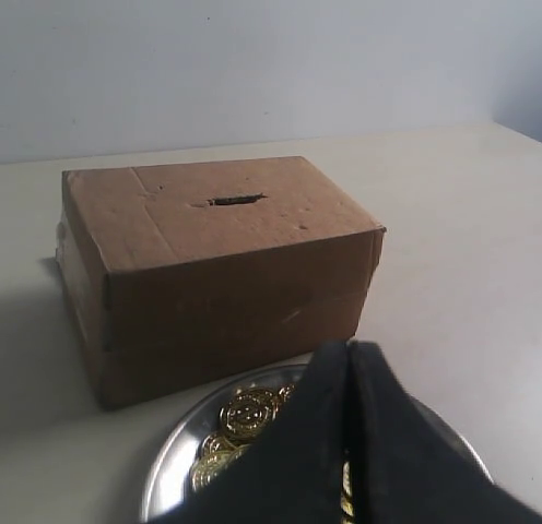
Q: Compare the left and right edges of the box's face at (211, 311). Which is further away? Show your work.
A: Normal (right, down, forward): (0.44, 0.54, -0.72)
Result: right
